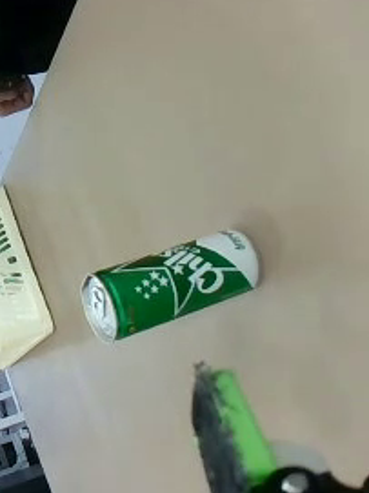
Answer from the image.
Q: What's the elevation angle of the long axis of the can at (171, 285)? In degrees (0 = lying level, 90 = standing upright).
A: 89°
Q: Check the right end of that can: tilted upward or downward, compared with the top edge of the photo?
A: Upward
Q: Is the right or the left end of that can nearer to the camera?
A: The left end
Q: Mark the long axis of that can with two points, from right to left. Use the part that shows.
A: (257, 255) and (85, 313)
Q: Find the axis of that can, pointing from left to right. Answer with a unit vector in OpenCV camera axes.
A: (0.81, -0.25, 0.54)
